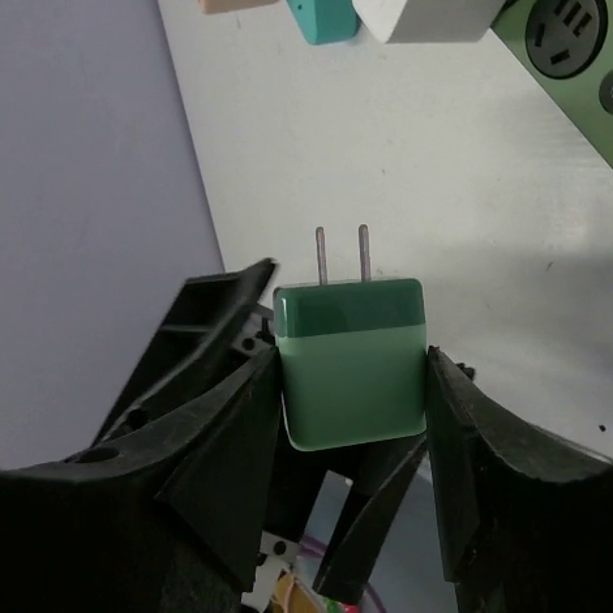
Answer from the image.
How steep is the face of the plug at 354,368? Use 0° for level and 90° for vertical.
66°
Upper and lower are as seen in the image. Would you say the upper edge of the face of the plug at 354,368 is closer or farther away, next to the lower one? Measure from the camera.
closer
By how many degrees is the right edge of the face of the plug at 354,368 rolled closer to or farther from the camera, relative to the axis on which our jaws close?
10° farther from the camera
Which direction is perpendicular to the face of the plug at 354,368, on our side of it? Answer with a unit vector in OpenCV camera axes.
(0.04, 0.11, -0.99)
